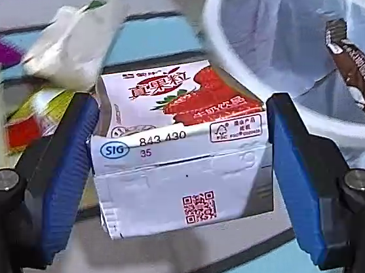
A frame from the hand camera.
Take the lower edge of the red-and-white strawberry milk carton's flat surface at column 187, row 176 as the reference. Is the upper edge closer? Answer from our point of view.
Yep.
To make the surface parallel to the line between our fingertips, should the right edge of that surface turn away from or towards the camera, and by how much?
Turn it 6 degrees towards the camera.
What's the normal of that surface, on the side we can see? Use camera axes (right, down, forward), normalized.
x=0.12, y=0.46, z=-0.88
